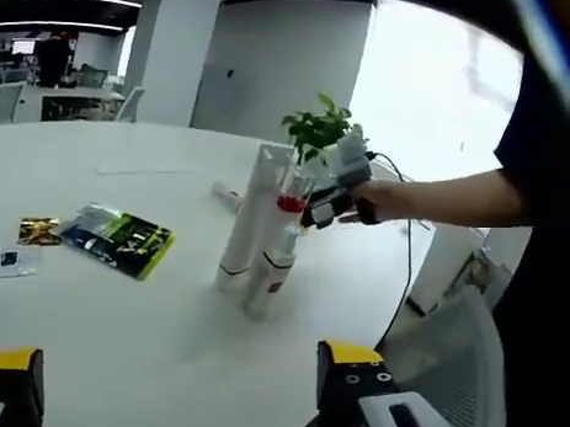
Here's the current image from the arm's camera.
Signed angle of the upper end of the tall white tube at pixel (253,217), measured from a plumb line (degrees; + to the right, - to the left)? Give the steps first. Ends: upper (278,142); lower (225,291)
Axis, lower to upper (right, down, forward): [0.36, -0.85, -0.38]
Up: [0.38, -0.85, -0.36]
Result: -1
